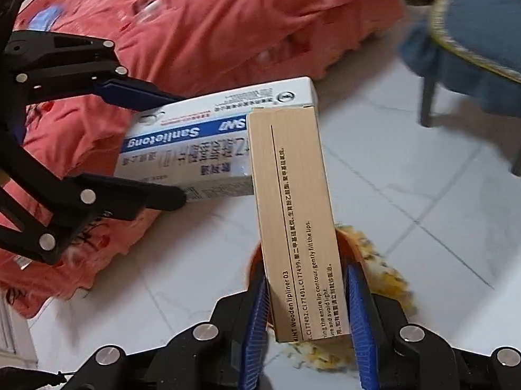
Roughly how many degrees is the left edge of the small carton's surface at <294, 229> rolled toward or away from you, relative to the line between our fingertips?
2° away
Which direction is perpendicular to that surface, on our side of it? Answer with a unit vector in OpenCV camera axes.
(-0.16, -0.19, -0.97)
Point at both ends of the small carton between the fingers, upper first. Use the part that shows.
<277, 106> and <316, 340>
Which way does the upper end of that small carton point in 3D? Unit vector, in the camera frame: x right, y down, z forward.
(-0.14, -0.97, 0.22)
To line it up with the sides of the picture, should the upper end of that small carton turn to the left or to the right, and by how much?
turn it 10° right
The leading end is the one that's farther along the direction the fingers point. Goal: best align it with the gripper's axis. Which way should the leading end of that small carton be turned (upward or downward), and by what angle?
turn it 63° down
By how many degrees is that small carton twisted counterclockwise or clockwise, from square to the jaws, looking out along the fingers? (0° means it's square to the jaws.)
11° CCW
